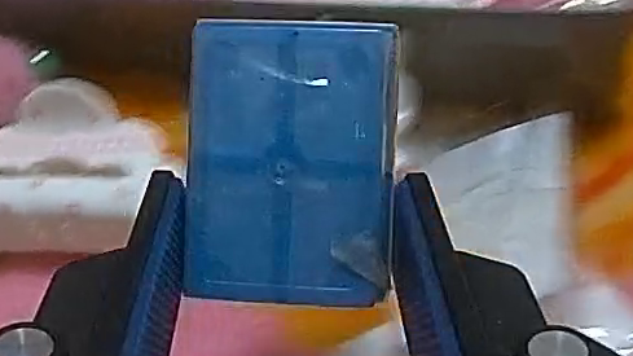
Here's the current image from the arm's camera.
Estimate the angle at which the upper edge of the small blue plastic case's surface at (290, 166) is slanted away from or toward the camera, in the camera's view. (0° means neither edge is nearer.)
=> toward by 4 degrees
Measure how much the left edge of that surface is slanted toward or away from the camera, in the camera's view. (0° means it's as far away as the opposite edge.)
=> away by 7 degrees
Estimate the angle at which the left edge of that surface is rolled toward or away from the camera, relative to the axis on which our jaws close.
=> away by 7 degrees
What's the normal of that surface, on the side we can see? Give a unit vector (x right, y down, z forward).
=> x=-0.08, y=0.08, z=-0.99
